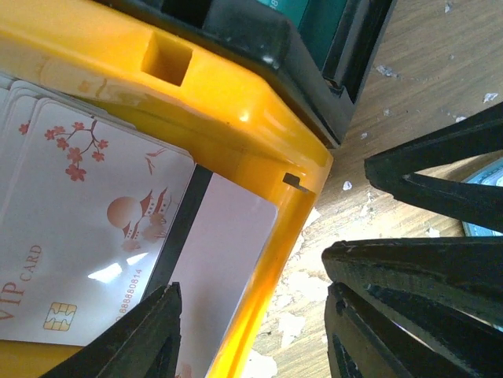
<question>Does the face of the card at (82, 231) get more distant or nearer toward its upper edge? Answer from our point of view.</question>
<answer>nearer</answer>
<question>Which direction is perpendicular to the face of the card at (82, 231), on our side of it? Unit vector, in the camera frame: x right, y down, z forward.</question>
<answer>x=0.27, y=0.18, z=-0.95</answer>
